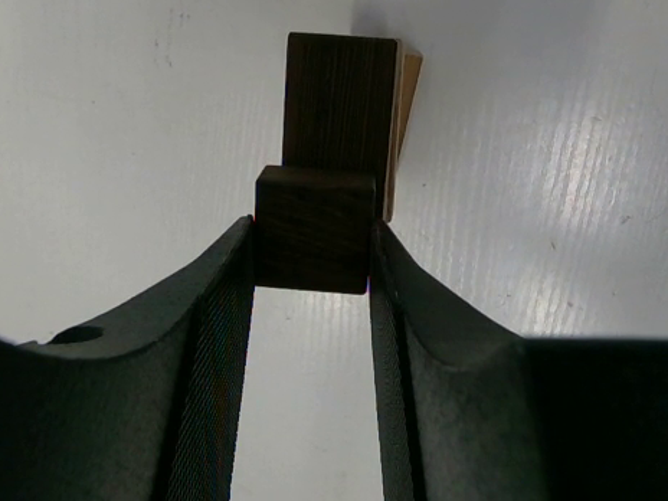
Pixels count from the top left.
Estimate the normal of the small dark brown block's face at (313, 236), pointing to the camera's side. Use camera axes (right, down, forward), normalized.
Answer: (-0.09, 0.31, -0.95)
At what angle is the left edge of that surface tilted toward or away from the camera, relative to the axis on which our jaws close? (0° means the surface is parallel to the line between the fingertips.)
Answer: 5 degrees away from the camera.
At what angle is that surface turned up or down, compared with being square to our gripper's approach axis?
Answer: 41 degrees up.
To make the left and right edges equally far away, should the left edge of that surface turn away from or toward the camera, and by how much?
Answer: Turn it 8 degrees toward the camera.
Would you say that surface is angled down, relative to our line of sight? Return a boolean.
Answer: True
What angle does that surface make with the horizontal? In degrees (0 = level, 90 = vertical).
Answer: 5 degrees.
